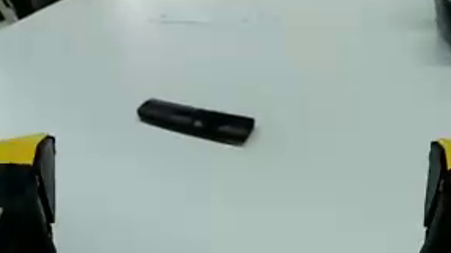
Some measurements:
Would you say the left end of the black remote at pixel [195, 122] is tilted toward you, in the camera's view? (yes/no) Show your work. Ends: left [139, 108]; right [252, 133]
Axis, right to left (right, down, forward): x=-0.90, y=-0.18, z=0.40
Result: no
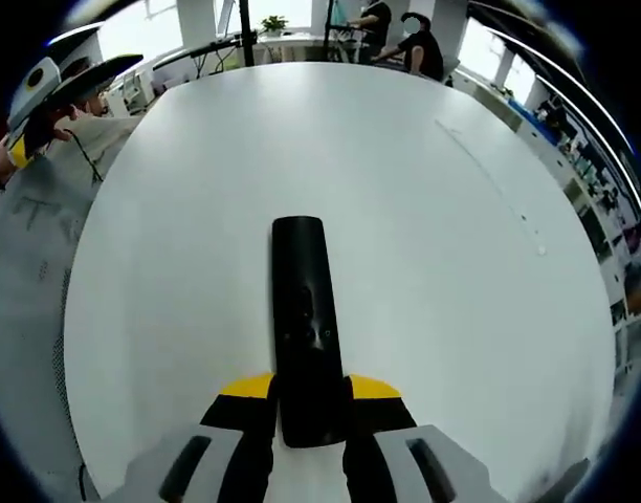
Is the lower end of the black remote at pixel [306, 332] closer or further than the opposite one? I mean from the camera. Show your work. Ends: lower [315, 446]; upper [297, 216]
Axis, upper to lower (right, down, forward): x=0.10, y=0.86, z=-0.50
Result: closer
